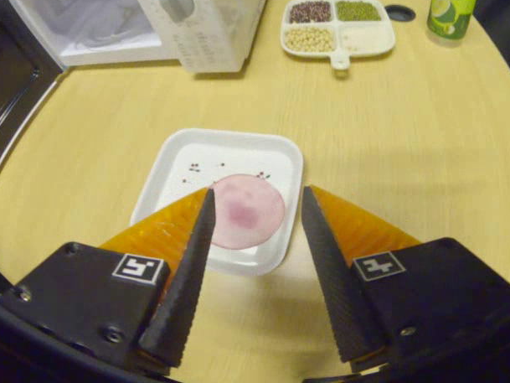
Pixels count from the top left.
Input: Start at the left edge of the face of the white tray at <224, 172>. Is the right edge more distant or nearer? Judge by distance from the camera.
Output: nearer
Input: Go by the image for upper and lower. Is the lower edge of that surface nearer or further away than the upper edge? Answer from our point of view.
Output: nearer
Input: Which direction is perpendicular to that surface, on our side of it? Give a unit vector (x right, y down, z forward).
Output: (-0.22, -0.25, -0.94)
